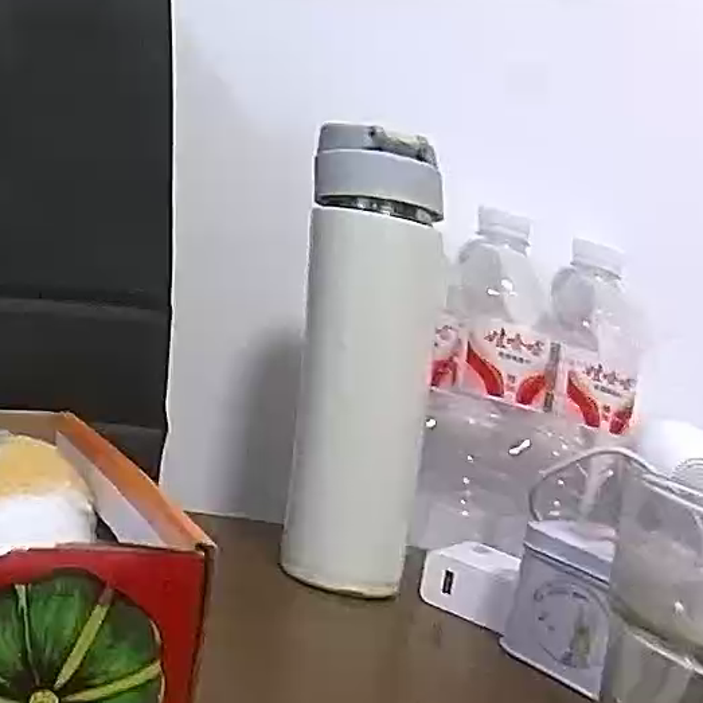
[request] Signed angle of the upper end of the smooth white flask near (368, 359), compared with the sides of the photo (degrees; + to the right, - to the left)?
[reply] 6
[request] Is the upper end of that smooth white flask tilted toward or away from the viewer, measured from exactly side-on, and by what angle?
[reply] toward by 1°
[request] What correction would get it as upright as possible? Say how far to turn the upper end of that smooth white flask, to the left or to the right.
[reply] 0°
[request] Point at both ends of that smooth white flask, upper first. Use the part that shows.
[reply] (383, 125) and (334, 594)
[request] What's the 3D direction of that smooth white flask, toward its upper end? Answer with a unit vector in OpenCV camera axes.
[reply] [0.16, -0.99, -0.02]
